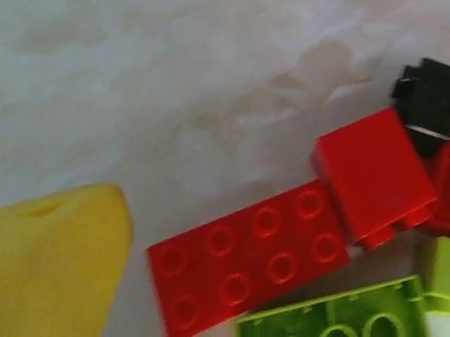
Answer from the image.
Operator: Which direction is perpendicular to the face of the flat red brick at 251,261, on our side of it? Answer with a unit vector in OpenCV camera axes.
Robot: x=-0.07, y=-0.24, z=-0.97
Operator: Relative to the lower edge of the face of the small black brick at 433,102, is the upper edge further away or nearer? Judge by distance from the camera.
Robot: Further away.
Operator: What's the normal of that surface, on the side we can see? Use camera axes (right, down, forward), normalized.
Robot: x=-0.06, y=-0.22, z=-0.97
